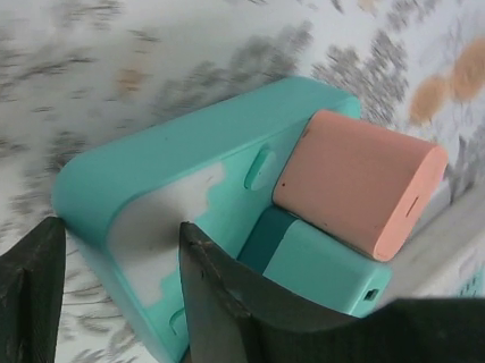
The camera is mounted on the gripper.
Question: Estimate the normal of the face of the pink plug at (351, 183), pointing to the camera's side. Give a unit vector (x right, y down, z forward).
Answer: x=-0.46, y=-0.16, z=-0.88

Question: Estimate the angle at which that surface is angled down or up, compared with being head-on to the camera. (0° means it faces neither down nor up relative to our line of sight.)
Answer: 9° up.

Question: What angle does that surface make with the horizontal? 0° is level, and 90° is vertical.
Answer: 76°.

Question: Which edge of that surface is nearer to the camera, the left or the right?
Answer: The right edge.

